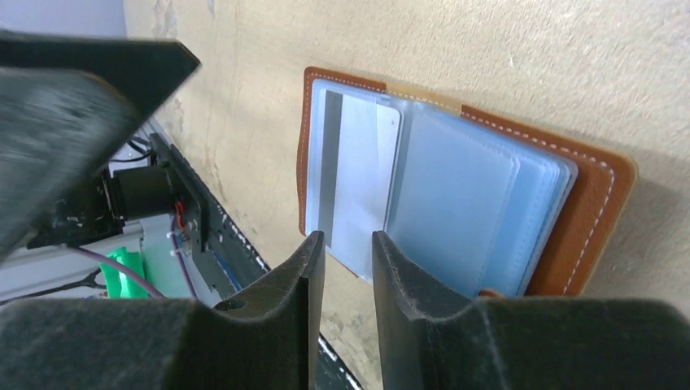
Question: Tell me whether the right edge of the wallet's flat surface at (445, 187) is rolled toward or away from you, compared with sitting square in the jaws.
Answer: toward

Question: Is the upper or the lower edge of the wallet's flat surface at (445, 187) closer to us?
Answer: upper

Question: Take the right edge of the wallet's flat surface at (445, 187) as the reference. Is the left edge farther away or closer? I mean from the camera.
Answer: farther away

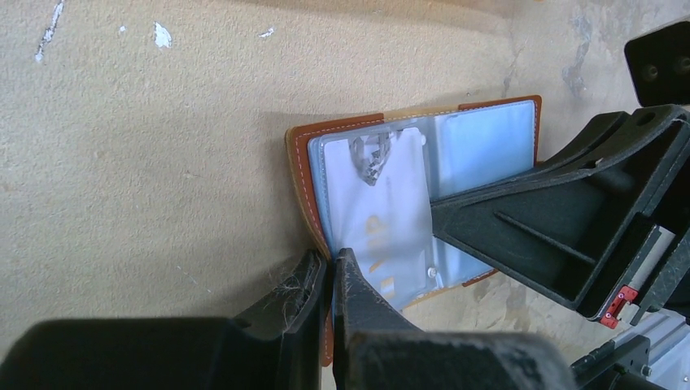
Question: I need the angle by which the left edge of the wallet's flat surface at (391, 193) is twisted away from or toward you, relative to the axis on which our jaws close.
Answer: 29 deg toward

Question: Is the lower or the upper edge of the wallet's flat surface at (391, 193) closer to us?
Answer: upper

